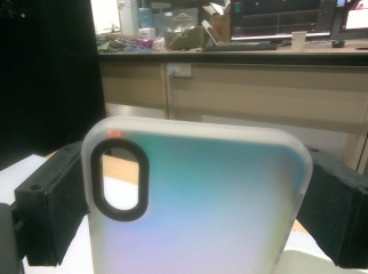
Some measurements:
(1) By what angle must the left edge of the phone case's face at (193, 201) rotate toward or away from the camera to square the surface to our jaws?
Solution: turn it 4° toward the camera
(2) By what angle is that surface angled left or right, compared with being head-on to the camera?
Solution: 3° right
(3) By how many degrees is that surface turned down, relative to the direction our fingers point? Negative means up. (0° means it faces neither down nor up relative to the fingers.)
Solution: 3
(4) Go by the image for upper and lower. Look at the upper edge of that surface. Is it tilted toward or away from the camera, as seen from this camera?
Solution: toward
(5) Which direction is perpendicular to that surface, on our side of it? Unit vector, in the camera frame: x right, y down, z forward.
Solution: x=0.01, y=0.36, z=-0.93
